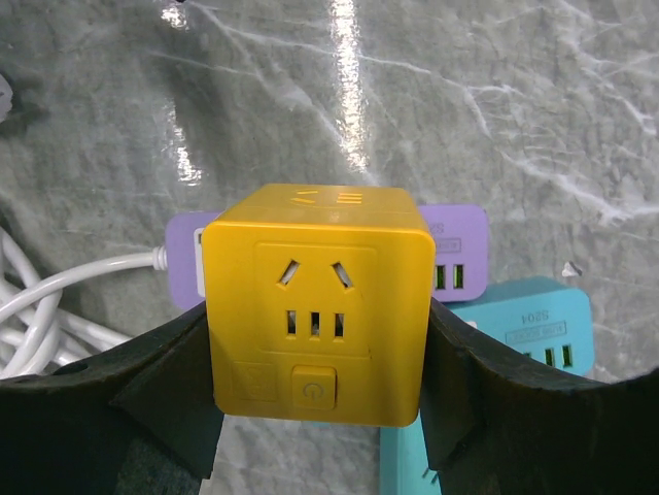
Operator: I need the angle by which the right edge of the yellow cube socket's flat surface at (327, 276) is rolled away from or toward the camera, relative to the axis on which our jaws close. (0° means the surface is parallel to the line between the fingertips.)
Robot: 3° toward the camera
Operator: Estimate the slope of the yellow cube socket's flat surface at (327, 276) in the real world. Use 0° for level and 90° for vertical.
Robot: 12°
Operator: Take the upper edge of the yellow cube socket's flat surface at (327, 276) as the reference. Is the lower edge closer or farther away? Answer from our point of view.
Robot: farther away
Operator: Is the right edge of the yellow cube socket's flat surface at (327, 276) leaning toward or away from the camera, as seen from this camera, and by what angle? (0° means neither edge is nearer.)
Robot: 5° toward the camera
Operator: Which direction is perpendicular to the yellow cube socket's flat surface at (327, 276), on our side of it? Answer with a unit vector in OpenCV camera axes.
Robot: [-0.08, 0.29, -0.95]
